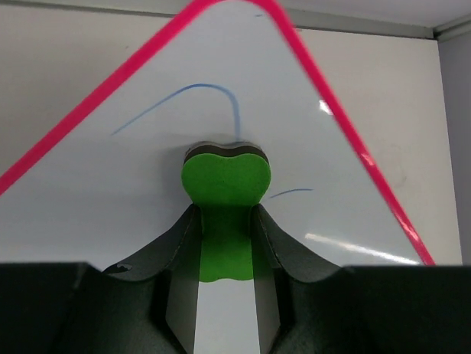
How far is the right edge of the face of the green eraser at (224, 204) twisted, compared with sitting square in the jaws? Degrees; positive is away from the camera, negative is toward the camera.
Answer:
3
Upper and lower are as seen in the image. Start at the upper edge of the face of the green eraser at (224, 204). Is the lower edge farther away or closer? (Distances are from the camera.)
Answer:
Farther away
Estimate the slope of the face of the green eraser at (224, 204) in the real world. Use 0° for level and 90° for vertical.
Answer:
37 deg
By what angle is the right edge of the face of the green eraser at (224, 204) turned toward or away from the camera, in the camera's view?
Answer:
Away by 1 deg
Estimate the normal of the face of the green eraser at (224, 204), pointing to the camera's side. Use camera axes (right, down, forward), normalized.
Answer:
(0.06, 0.36, -0.93)
